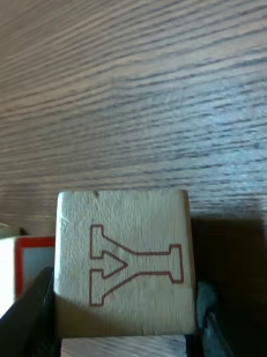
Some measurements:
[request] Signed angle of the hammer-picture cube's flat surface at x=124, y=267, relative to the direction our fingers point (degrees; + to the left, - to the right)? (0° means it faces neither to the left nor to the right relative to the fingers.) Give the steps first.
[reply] Normal (right, down, forward): [0.03, -0.23, -0.97]
Fingers: [-0.01, -0.49, 0.87]
Result: -1
